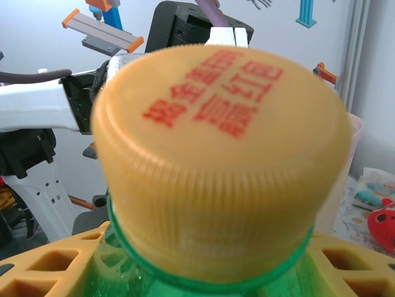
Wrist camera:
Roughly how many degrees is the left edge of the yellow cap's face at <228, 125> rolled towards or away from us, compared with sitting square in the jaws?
3° towards
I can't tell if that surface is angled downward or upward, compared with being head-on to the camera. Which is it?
Up
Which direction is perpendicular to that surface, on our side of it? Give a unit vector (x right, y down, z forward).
[0.05, -0.55, -0.83]
